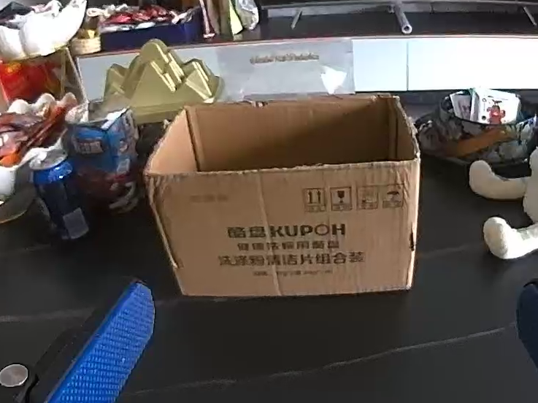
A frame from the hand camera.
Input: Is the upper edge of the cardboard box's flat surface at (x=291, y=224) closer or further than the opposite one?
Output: Closer.
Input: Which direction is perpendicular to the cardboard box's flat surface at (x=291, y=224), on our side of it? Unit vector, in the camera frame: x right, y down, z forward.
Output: [-0.11, 0.59, -0.80]
